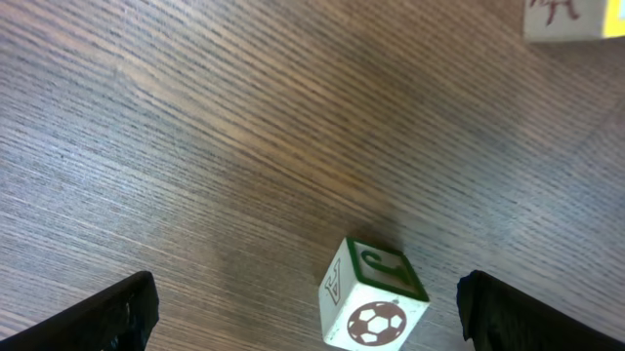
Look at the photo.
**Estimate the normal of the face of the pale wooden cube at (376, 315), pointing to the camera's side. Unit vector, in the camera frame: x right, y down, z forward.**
(0.01, 0.35, -0.94)

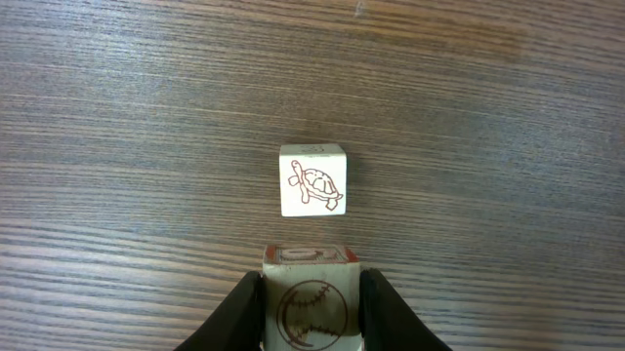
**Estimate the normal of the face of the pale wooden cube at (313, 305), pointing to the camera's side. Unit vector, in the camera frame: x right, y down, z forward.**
(0.04, 0.02, -1.00)

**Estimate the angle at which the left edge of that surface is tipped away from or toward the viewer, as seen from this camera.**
3 degrees toward

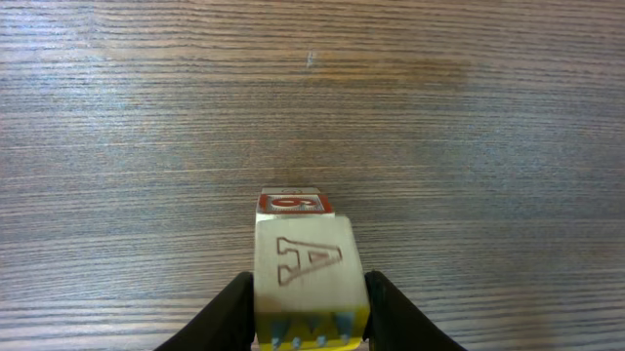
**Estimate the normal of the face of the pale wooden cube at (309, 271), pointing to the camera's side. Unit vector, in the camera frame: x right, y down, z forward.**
(0.02, -0.82, -0.58)

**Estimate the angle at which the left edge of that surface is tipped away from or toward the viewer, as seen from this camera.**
1 degree toward

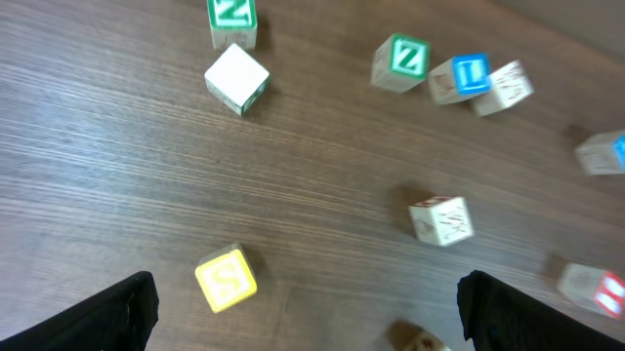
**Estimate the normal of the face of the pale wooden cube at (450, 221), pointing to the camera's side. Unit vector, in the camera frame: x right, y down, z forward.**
(0.18, -0.03, -0.98)

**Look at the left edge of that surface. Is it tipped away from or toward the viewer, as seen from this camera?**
Toward

